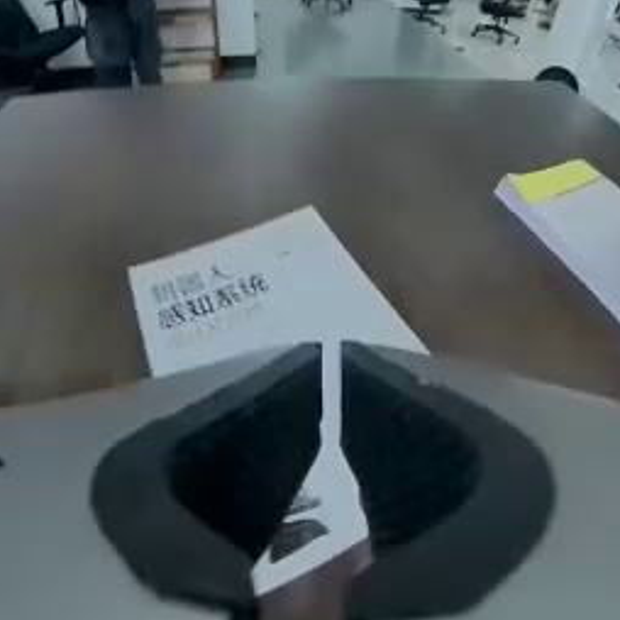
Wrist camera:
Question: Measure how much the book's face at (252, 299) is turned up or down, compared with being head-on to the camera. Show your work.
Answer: Normal (right, down, forward): [0.02, -0.53, -0.85]
Result: up by 34°

